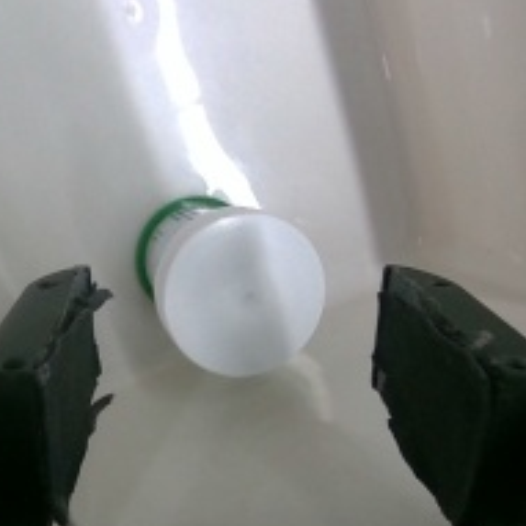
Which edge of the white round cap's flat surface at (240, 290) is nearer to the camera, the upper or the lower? Upper
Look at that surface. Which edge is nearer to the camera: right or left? Left
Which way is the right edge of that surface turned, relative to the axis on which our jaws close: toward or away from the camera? Away
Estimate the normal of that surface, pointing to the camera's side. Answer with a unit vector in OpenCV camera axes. x=0.29, y=0.10, z=-0.95
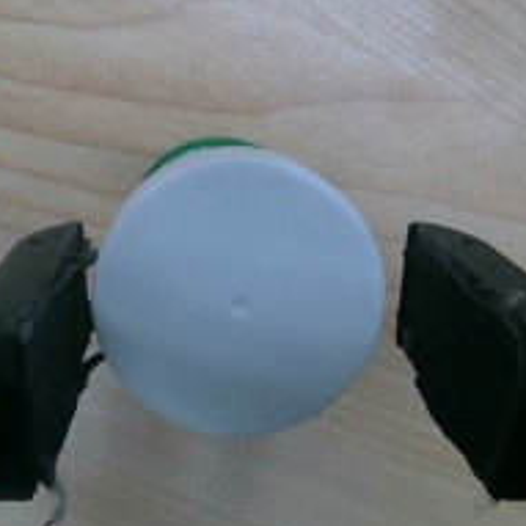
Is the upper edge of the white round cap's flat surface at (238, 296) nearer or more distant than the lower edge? Nearer
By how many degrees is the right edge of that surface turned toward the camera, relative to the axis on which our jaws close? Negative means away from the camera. 0
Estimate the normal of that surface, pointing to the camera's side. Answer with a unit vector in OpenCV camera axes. x=0.11, y=0.27, z=-0.96
